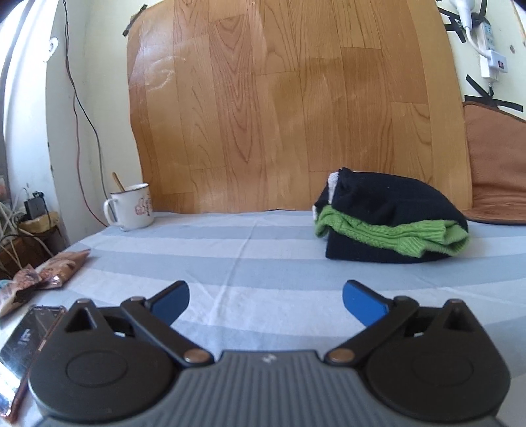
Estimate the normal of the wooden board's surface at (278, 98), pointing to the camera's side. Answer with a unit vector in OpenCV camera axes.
x=-0.19, y=0.35, z=-0.92

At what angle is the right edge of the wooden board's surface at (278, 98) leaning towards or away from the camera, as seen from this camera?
8° towards

